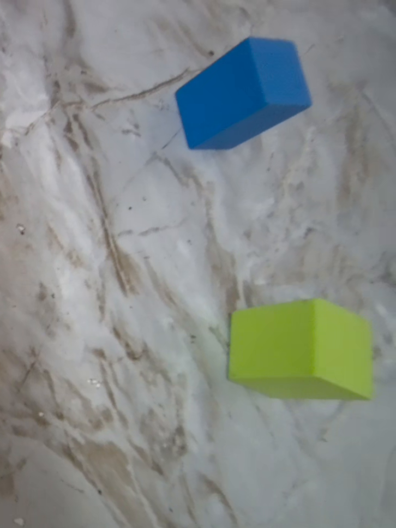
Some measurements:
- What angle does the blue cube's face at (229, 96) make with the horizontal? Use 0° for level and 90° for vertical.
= 90 degrees
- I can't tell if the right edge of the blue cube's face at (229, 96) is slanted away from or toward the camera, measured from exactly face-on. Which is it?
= toward
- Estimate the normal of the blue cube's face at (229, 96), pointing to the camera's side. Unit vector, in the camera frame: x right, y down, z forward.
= [-0.54, 0.04, -0.84]
